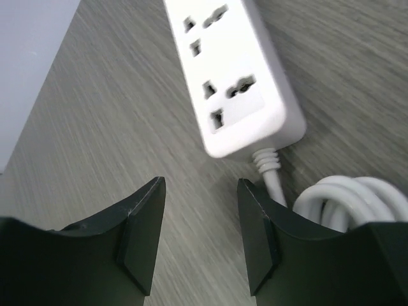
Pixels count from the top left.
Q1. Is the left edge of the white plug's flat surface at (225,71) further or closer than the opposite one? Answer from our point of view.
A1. further

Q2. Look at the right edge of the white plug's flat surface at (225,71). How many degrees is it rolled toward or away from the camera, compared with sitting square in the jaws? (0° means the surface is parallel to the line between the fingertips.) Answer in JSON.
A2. {"direction": "toward", "degrees": 36}

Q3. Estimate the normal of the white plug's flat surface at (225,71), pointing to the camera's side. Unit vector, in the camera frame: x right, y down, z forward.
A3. x=-0.59, y=-0.05, z=-0.80

